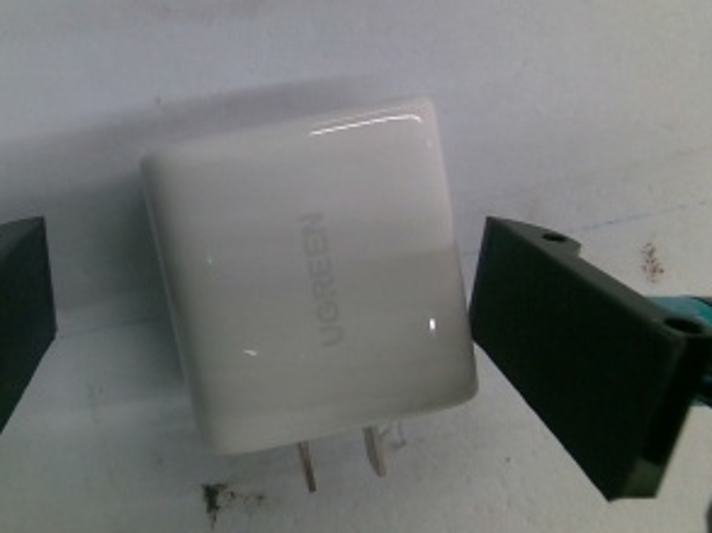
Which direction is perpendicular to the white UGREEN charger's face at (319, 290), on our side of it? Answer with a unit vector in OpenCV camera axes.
(0.28, 0.14, -0.95)

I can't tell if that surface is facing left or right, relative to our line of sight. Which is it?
right

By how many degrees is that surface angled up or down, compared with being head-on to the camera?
11 degrees down

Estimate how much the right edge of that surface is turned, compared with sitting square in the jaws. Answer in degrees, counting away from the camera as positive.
1

